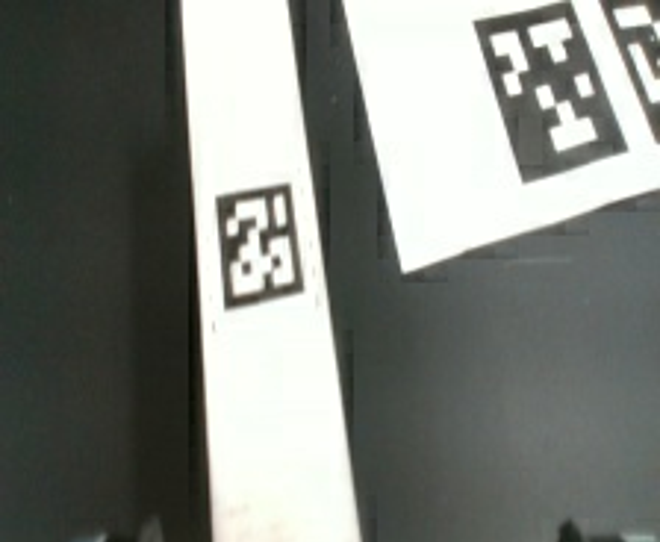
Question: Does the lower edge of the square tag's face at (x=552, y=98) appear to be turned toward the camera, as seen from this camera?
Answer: Yes

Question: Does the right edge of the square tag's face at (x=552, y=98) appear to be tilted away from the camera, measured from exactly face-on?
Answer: Yes

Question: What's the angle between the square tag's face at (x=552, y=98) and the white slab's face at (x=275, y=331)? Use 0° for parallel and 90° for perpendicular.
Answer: 0 degrees

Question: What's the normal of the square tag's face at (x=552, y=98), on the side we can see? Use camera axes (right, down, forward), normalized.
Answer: [0.10, -0.53, -0.84]

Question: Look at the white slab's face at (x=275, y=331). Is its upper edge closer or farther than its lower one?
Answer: Farther

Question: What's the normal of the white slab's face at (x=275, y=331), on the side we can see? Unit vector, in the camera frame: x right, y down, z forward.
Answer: [0.10, -0.53, -0.84]

